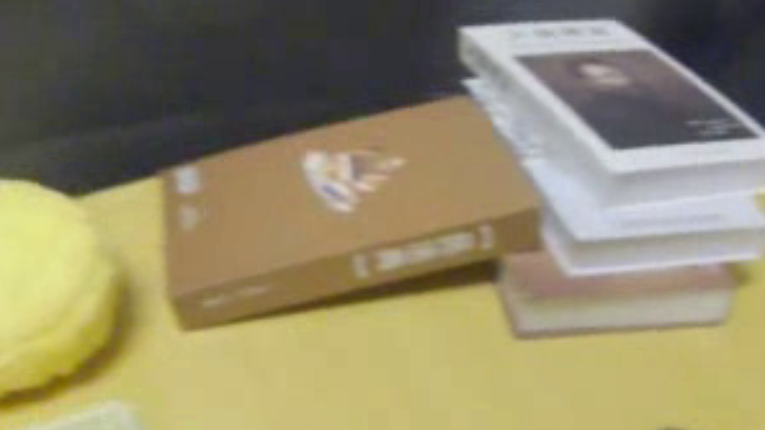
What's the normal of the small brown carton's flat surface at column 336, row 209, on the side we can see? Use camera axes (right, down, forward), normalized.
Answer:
[-0.14, -0.79, -0.60]
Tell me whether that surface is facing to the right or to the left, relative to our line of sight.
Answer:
Left.
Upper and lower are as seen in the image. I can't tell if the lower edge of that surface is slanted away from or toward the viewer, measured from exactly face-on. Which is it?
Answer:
Toward.
